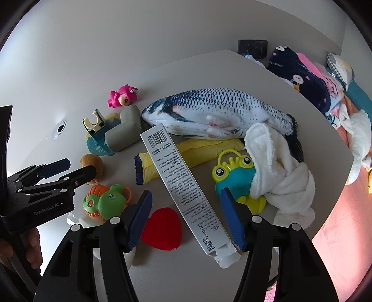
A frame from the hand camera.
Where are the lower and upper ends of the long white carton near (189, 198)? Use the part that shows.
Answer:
(230, 265) and (150, 128)
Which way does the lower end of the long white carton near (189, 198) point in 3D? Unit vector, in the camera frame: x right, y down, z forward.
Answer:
x=0.49, y=0.82, z=-0.28
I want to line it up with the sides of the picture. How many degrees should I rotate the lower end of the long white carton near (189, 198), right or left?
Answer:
turn it 30° left
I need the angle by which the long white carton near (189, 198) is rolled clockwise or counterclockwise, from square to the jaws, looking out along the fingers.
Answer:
34° counterclockwise
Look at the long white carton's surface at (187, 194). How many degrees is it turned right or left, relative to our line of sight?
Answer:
1° left
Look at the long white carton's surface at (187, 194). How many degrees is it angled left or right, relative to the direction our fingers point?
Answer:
2° left
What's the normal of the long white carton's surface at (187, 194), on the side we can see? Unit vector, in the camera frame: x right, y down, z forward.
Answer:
x=-0.02, y=-0.33, z=-0.95
